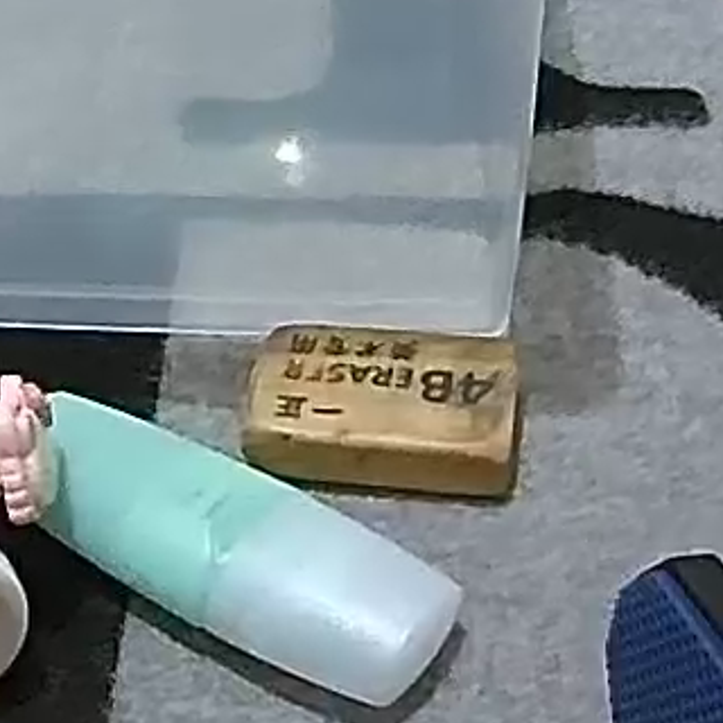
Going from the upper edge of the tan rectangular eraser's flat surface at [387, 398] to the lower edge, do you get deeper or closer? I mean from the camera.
Closer

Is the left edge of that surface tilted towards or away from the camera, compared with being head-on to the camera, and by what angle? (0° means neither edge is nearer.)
0°

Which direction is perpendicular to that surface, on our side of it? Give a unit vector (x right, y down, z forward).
(-0.01, -0.70, -0.71)

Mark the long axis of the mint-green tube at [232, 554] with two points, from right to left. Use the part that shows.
[439, 666] and [26, 437]

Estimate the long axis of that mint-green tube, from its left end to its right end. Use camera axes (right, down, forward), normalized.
(0.86, 0.39, -0.34)

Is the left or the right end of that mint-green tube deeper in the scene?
Left

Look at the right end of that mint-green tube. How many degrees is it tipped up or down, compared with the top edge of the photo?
Down by 29°

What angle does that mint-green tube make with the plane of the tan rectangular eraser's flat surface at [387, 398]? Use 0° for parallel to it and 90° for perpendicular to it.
3°

